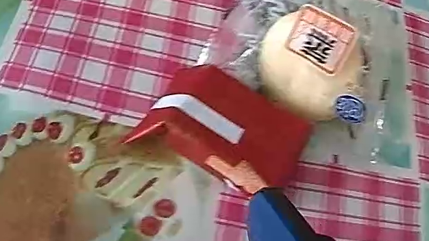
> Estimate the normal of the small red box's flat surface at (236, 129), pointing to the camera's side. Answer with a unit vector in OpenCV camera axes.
(0.25, -0.43, -0.87)
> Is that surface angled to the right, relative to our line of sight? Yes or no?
Yes
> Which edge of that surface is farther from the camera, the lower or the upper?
Upper
